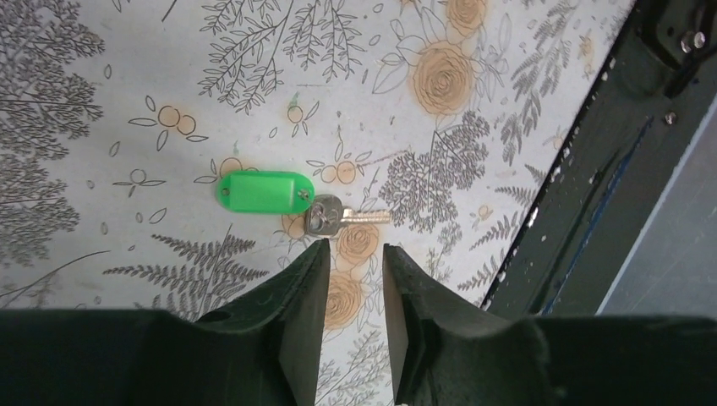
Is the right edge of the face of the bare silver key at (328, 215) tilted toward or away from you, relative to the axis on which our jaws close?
Away from me
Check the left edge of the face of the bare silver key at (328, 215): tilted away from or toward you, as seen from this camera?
Toward me
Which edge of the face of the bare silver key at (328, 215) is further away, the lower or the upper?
The lower edge
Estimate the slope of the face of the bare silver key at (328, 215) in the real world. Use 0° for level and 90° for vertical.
3 deg
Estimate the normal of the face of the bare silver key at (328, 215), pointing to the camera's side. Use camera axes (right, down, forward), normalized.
[0.35, 0.30, -0.89]
